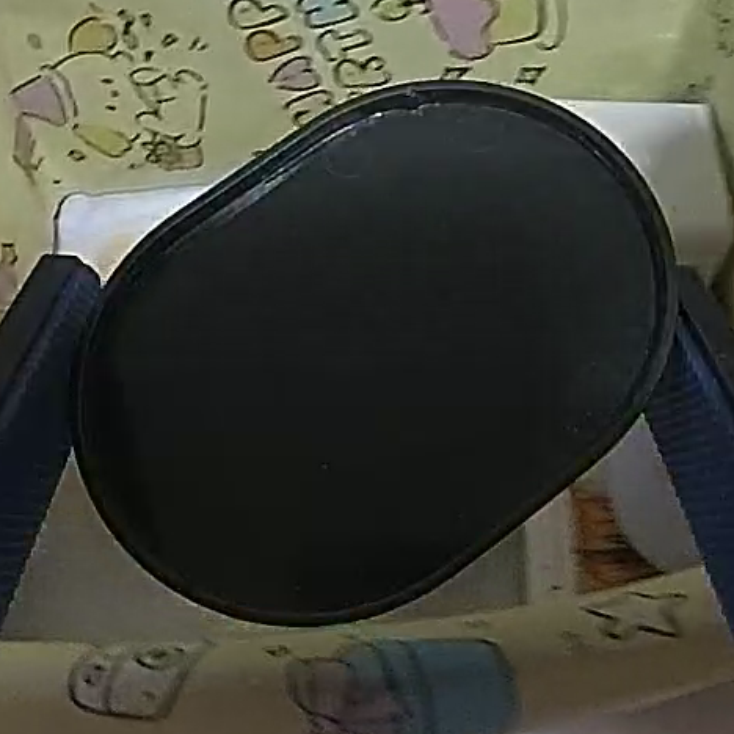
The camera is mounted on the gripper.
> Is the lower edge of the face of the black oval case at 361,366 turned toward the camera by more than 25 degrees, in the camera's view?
nope
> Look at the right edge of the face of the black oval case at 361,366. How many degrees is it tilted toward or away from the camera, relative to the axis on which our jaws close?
7 degrees toward
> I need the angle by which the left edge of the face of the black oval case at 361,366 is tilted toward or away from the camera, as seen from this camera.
6 degrees away
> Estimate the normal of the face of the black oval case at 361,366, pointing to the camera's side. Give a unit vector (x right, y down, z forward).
x=-0.09, y=-0.27, z=-0.96
